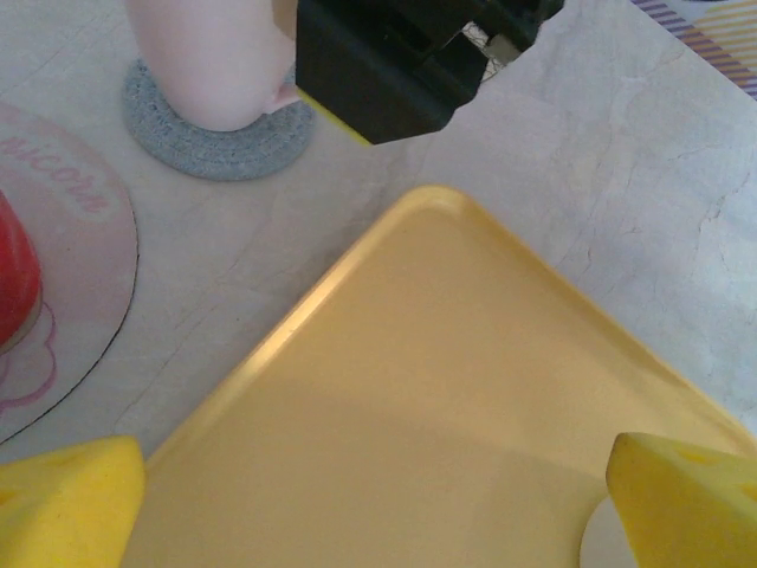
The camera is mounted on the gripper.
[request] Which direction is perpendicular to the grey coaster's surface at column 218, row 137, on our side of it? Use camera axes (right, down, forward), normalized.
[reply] x=0.29, y=-0.39, z=-0.87
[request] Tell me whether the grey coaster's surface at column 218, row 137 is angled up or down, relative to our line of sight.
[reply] up
